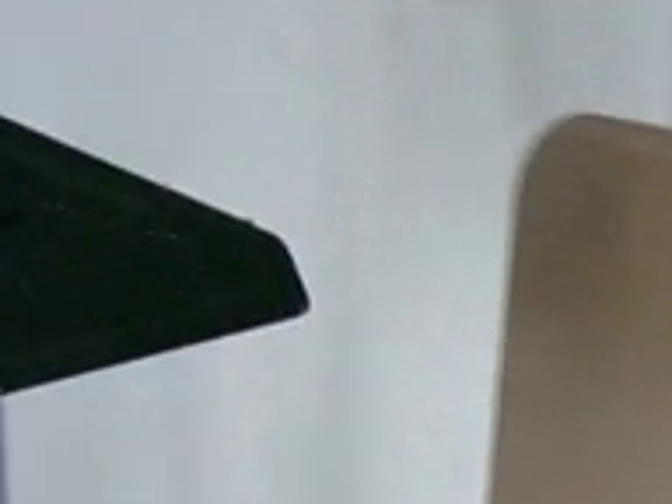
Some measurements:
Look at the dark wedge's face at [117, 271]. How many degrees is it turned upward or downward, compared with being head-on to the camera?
1 deg downward
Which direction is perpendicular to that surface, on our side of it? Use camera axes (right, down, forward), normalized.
x=0.15, y=0.00, z=-0.99
